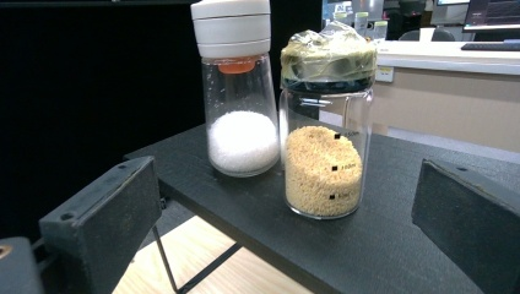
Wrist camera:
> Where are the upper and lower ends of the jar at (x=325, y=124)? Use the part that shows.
(x=327, y=23) and (x=323, y=219)
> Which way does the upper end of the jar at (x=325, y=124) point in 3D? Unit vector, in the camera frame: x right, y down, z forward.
x=-0.07, y=-0.92, z=-0.39
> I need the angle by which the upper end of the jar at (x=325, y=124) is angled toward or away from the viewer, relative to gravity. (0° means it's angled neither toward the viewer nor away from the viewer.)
away by 3°
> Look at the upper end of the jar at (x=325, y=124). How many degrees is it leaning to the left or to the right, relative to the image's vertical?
right by 1°
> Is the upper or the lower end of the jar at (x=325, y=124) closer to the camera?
upper
